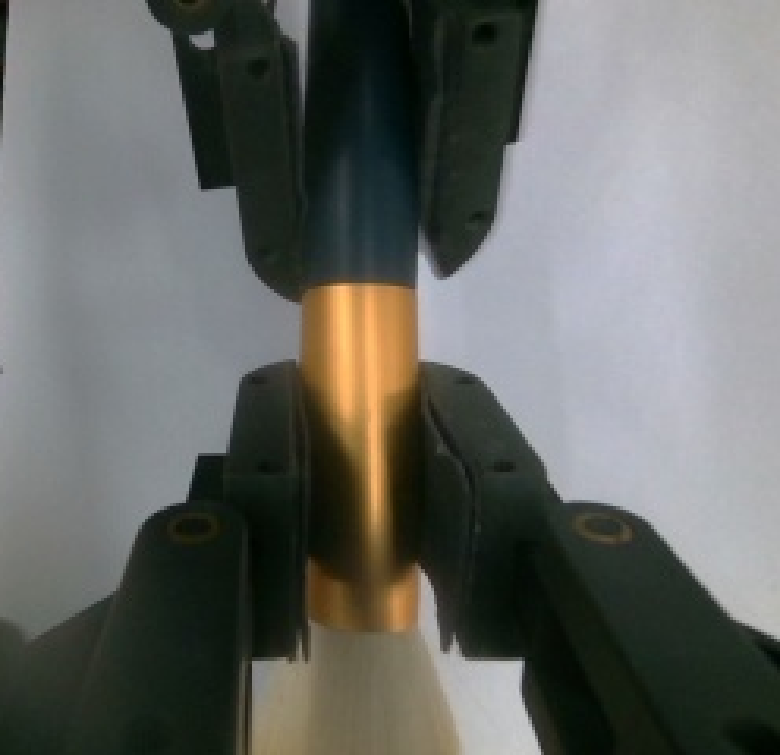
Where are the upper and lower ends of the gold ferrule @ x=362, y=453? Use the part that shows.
x=359, y=285 and x=365, y=630
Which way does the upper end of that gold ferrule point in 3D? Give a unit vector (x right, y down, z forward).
[-0.02, -1.00, 0.05]
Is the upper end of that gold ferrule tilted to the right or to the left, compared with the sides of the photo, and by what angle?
left by 1 degree
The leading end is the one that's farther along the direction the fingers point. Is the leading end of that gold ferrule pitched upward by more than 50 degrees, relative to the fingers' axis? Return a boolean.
true
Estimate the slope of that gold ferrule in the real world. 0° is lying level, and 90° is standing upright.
1 degree
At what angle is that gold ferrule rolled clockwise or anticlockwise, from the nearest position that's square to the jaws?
anticlockwise by 1 degree
